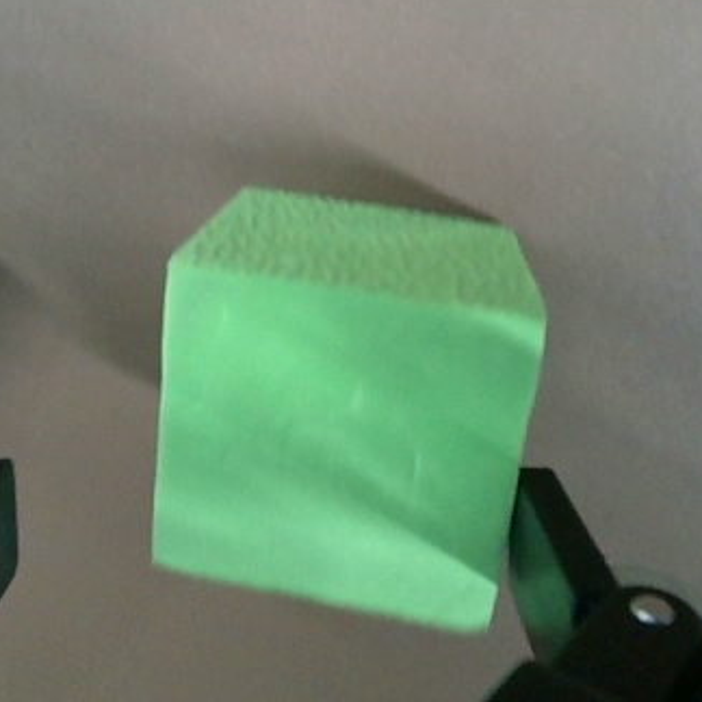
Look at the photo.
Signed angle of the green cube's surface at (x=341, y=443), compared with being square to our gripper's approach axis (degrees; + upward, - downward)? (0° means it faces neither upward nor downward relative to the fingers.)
-8
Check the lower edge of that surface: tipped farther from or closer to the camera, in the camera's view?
Farther
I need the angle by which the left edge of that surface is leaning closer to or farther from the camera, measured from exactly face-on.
4° farther
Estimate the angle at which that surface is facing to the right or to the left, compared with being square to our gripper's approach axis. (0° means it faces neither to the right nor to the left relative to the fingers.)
5° left
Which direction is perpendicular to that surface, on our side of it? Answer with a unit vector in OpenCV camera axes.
(-0.05, 0.40, -0.92)
